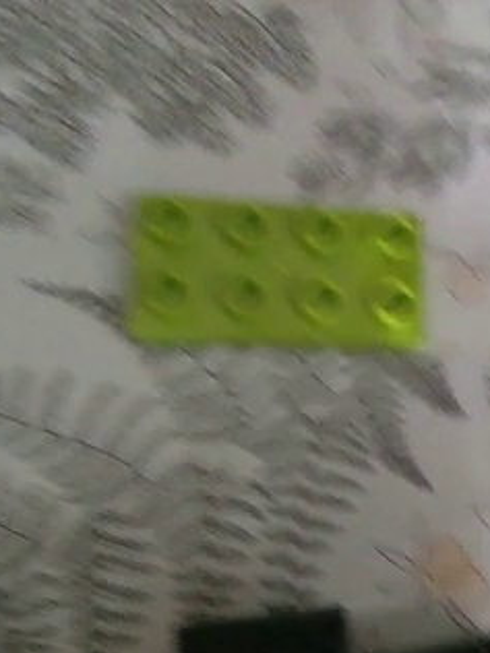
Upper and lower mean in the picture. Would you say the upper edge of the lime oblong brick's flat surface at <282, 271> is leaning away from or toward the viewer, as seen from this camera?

away

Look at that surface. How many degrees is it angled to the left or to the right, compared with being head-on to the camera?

0°

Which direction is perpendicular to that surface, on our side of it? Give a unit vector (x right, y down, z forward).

x=-0.05, y=-0.34, z=-0.94

